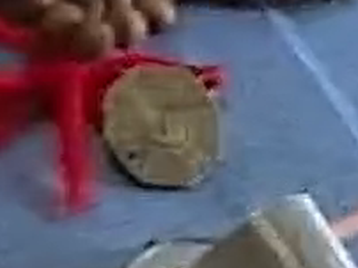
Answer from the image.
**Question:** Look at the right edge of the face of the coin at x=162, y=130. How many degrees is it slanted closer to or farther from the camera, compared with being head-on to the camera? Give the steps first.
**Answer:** Normal (right, down, forward): (0.31, -0.38, -0.87)
Result: 19 degrees farther.

